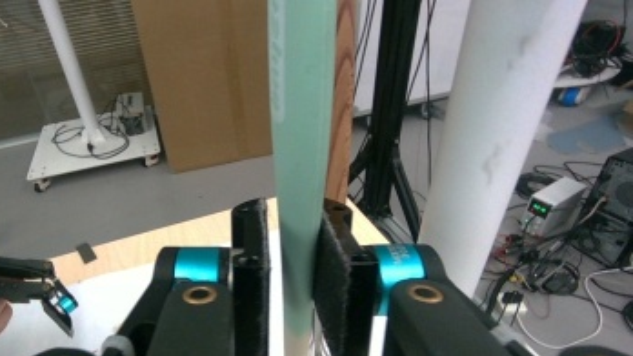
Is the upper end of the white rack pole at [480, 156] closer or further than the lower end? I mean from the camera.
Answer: Closer
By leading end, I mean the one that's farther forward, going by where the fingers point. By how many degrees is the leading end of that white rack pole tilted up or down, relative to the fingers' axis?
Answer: 70 deg down
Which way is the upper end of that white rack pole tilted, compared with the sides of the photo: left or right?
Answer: Right
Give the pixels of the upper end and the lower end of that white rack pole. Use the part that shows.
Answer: [528, 0] and [441, 286]
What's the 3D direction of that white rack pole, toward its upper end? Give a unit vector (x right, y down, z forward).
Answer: [0.00, -0.84, -0.55]
